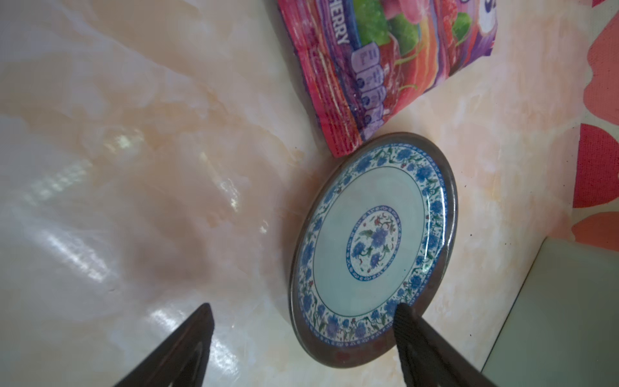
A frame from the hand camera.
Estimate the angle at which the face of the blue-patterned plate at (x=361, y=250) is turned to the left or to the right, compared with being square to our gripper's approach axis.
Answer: to the right by 29°
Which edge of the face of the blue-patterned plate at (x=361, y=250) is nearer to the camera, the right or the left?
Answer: the left edge
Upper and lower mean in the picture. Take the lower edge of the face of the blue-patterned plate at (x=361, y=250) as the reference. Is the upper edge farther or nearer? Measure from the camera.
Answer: nearer
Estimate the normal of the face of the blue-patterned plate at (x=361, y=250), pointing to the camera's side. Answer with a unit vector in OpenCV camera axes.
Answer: (0.50, 0.19, -0.84)
